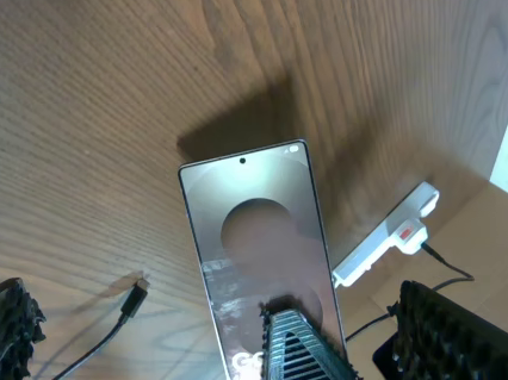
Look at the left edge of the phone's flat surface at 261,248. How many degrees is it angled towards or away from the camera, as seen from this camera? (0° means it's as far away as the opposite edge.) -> towards the camera by 10°
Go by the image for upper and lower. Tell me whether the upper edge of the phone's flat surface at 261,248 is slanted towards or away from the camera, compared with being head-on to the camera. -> towards the camera
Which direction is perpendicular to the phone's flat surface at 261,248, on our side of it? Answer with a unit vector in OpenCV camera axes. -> [0.14, 0.26, -0.96]
